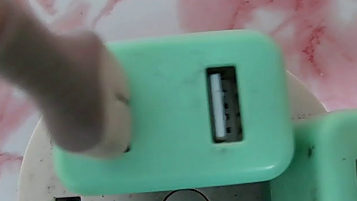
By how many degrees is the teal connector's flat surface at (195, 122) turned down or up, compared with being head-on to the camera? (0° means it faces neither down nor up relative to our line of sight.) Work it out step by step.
Normal (right, down, forward): x=-0.01, y=-0.12, z=-0.99
Result: Up by 4°

